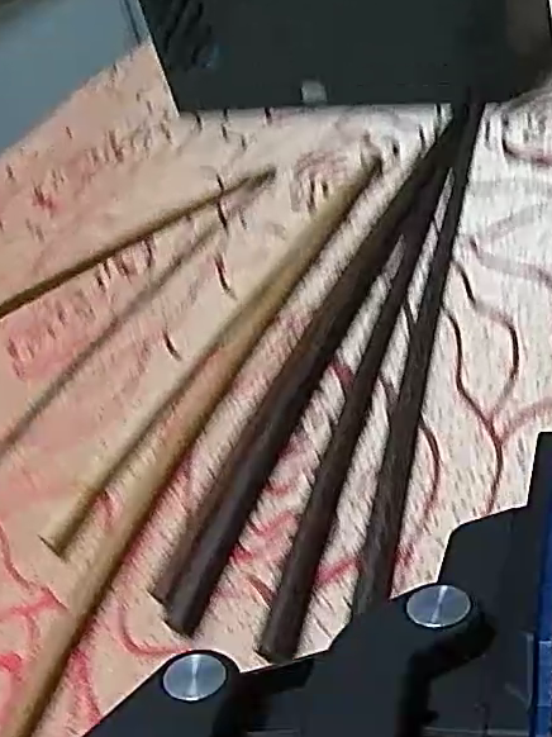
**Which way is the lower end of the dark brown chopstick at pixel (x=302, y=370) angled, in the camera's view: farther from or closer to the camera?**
closer

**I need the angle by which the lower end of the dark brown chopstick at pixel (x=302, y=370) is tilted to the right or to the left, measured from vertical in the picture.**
left by 29°

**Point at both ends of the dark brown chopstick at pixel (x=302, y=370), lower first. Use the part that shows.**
(x=169, y=626) and (x=455, y=121)

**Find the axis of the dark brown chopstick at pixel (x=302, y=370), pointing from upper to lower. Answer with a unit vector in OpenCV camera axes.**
x=-0.43, y=0.70, z=-0.57

